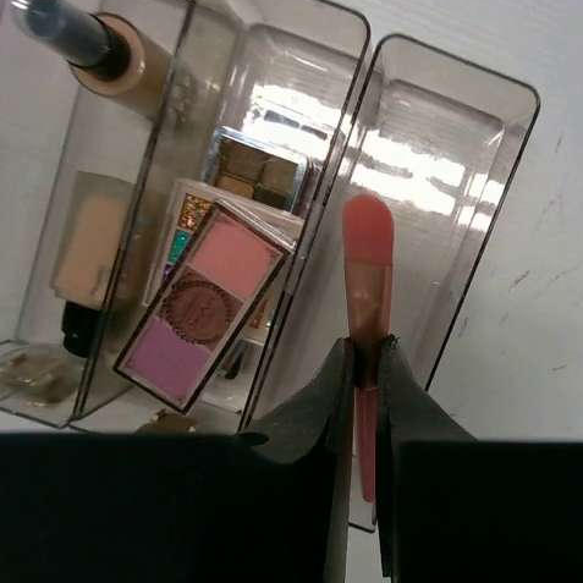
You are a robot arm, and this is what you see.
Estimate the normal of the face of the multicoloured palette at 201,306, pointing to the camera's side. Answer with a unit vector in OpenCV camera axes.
x=-0.21, y=0.14, z=-0.97

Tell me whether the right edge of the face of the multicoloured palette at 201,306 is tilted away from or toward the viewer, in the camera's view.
Toward

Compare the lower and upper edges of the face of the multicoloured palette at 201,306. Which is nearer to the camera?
Upper

